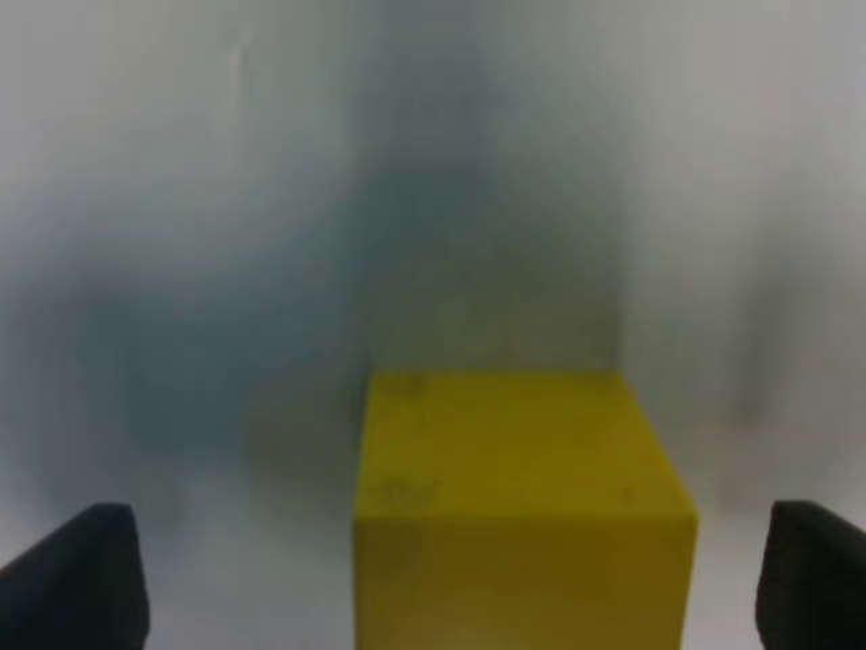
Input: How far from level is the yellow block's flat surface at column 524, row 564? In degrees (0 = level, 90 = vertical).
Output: 2°
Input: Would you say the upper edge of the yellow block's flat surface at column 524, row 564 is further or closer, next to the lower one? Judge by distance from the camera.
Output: closer
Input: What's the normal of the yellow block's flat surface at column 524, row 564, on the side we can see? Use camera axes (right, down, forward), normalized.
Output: x=0.01, y=0.32, z=-0.95
